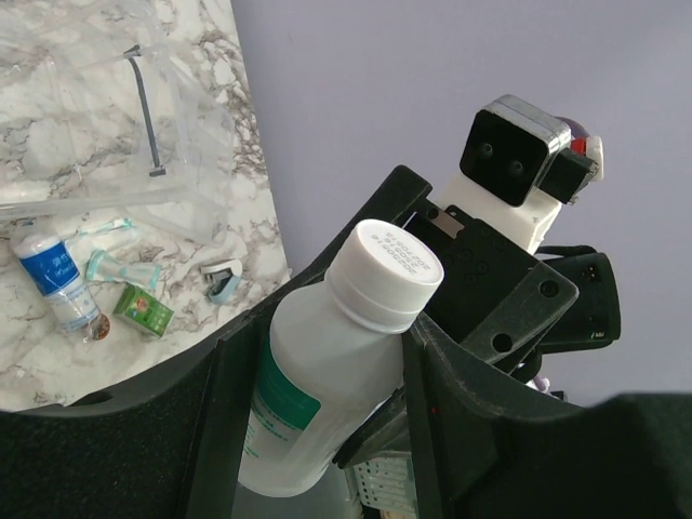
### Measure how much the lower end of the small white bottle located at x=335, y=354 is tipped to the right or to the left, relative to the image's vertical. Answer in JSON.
{"direction": "left", "degrees": 28}

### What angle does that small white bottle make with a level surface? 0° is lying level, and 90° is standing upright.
36 deg

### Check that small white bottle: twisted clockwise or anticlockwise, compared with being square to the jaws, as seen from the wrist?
clockwise

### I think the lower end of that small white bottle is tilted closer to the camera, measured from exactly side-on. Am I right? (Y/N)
N

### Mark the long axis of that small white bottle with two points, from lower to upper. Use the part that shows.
x=259, y=495 and x=402, y=229

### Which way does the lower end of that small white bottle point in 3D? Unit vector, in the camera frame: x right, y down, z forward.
x=-0.43, y=0.85, z=0.31

